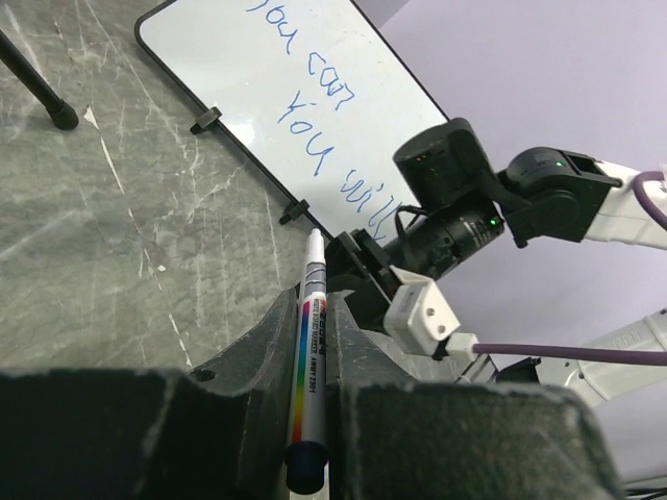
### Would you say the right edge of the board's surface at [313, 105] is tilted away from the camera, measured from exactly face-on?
Yes

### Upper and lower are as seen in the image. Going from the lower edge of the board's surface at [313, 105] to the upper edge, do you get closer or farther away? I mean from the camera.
Farther away

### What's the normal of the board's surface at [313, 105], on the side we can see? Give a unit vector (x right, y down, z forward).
(0.44, -0.13, -0.89)

